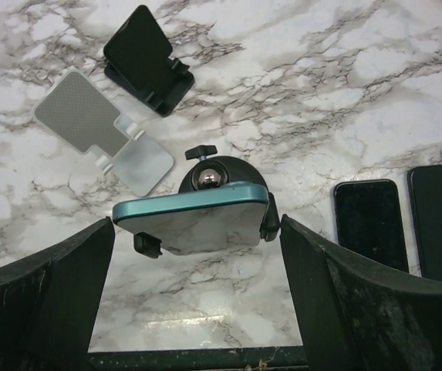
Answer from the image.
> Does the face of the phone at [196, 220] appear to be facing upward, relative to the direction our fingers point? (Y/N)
N
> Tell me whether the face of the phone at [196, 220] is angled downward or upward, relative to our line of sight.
Downward.
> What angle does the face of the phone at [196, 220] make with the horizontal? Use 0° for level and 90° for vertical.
78°.
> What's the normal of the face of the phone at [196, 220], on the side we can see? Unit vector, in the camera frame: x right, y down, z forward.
(0.10, 0.93, -0.37)
